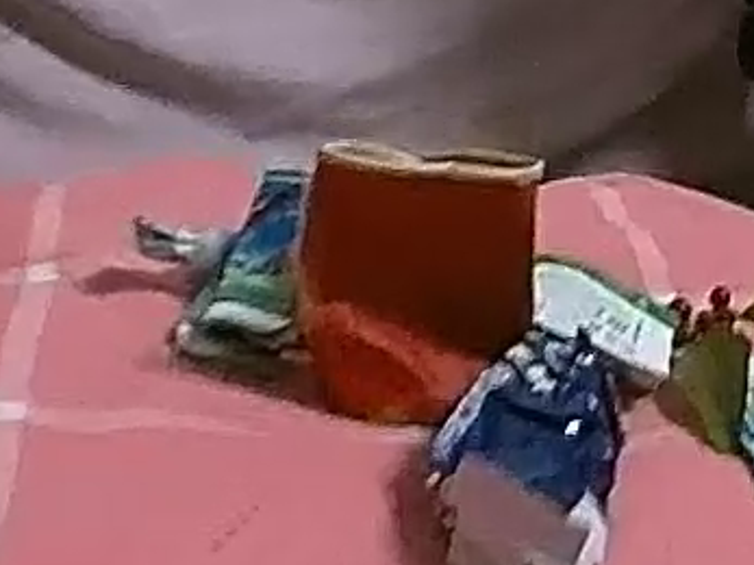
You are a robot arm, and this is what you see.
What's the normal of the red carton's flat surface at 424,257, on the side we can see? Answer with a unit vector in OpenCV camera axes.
x=0.09, y=0.58, z=-0.81
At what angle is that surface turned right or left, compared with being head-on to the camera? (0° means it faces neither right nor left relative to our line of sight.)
right by 8 deg
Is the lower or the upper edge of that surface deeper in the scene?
lower
